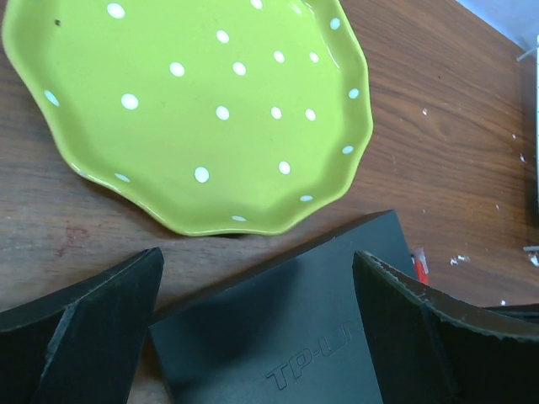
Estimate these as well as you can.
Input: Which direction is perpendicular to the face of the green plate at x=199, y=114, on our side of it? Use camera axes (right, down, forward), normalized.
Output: [0.46, -0.17, -0.87]
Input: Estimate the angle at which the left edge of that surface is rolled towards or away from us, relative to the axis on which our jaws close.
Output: 27° towards
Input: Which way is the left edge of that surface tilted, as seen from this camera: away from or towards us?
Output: towards
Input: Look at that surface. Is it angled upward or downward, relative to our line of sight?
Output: up
